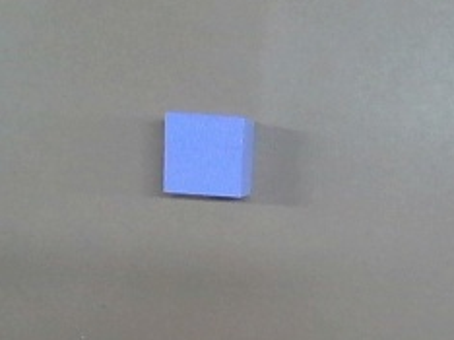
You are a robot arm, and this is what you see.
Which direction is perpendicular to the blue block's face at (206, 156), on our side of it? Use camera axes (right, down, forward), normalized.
x=-0.21, y=0.00, z=-0.98
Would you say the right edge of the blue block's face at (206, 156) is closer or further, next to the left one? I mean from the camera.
Closer
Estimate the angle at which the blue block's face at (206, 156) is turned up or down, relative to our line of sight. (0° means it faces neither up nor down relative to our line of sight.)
Up by 1°
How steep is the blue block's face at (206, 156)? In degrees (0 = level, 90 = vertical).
3°
